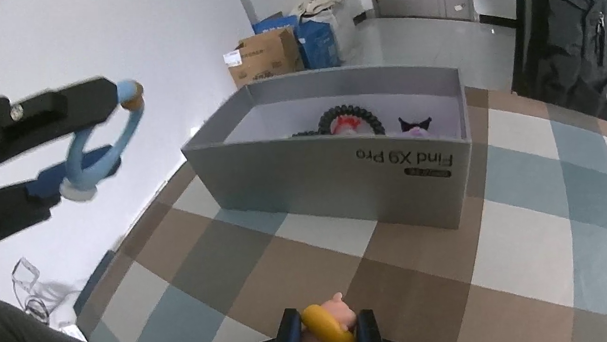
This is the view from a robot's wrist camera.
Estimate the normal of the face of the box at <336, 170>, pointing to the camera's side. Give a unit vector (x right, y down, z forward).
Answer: [-0.35, 0.66, -0.66]
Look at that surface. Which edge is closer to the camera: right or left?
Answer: the right edge
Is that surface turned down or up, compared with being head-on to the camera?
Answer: down
